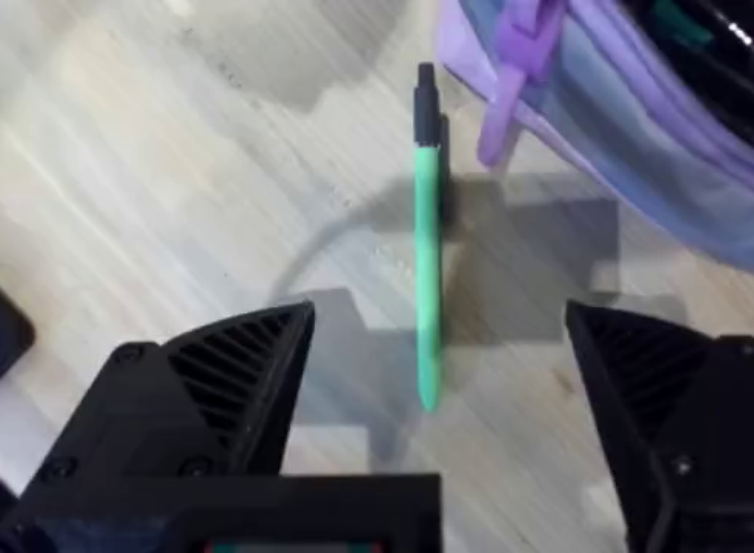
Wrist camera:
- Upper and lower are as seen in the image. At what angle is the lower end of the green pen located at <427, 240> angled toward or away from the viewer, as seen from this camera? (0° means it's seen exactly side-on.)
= 6° away.
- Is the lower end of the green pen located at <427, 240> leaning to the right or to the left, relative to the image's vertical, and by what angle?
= 1° right.
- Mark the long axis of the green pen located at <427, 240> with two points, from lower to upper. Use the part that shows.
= <429, 410> and <425, 63>
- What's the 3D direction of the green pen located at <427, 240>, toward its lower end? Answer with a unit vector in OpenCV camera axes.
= x=0.02, y=0.99, z=0.16
